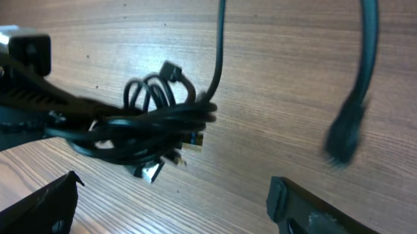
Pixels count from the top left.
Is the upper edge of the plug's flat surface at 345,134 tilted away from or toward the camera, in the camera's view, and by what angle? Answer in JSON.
{"direction": "away", "degrees": 4}
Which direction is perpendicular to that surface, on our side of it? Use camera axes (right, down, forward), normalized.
[-0.36, -0.13, -0.92]
